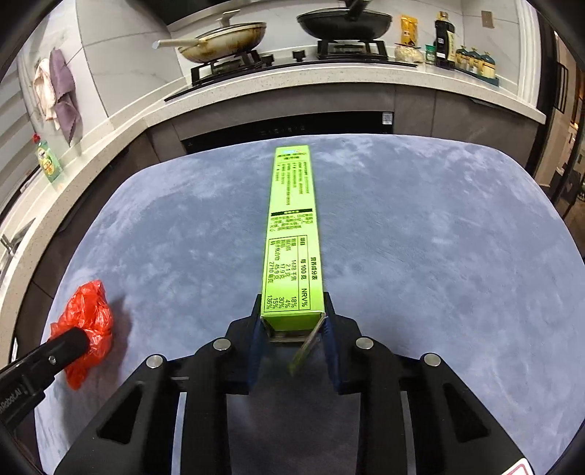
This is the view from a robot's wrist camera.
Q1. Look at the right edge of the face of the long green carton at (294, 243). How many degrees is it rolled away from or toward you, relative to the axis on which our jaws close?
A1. Toward me by 8 deg.

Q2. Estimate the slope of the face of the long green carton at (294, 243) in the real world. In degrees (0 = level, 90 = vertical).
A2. 0 deg.

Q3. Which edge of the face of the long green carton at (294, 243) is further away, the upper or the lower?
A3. The upper edge.

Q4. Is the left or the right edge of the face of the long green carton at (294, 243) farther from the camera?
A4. The left edge.

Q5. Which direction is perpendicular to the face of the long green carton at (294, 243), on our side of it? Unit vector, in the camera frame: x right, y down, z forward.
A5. x=-0.14, y=-0.65, z=-0.75

